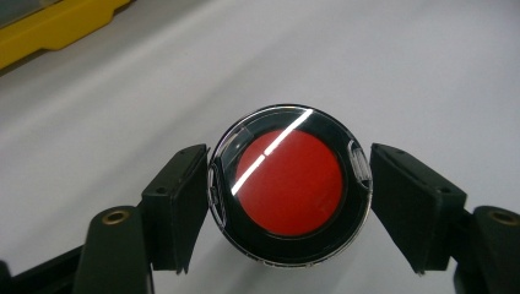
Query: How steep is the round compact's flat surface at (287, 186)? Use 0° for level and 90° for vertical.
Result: 11 degrees.
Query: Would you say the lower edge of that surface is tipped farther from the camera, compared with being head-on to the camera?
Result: No.
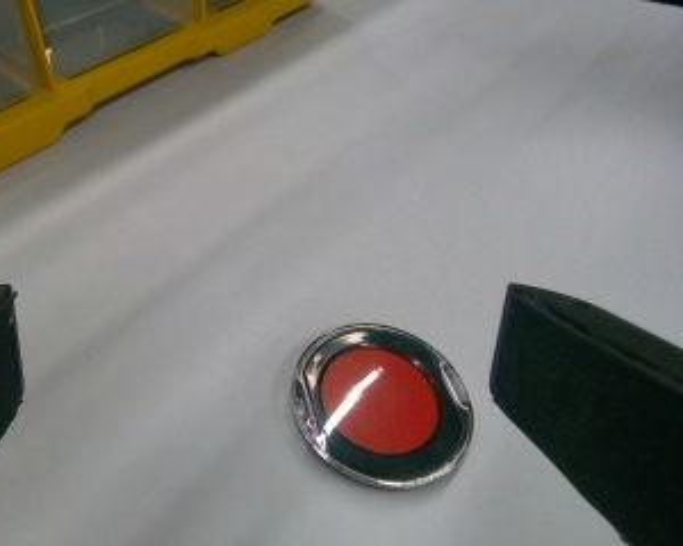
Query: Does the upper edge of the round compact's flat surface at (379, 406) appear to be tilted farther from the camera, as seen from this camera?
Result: Yes.
